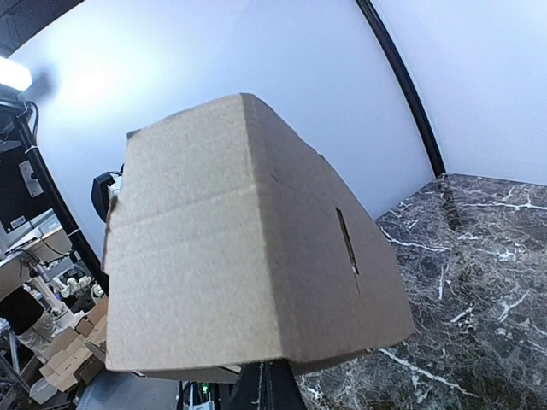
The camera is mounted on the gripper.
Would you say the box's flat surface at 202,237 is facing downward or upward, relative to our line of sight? up
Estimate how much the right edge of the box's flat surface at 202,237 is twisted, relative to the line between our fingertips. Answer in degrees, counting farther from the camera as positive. -14
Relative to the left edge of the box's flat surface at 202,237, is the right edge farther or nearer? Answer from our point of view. nearer
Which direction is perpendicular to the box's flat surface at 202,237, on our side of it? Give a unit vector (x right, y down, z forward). [-0.23, -0.49, -0.84]
